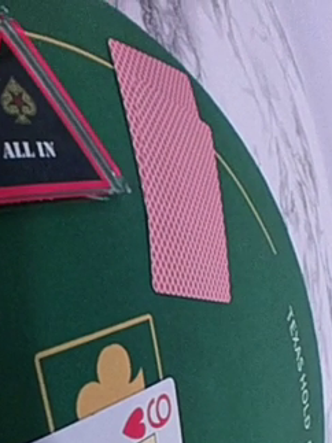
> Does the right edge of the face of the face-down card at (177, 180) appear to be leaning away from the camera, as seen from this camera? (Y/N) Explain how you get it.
Normal (right, down, forward): (0.83, -0.21, -0.51)
Result: Y
